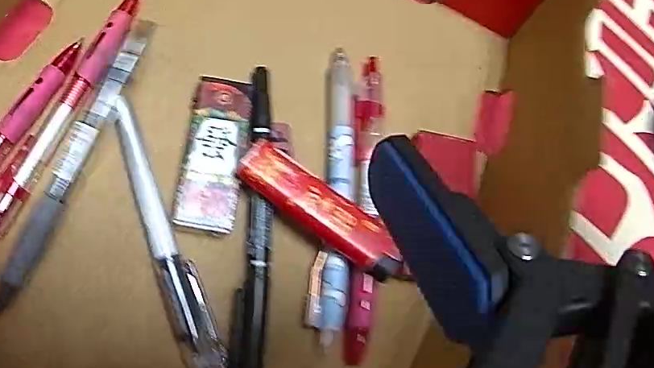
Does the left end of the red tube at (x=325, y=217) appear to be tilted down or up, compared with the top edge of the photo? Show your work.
Ends: left (x=245, y=154); right (x=406, y=276)
Result: up

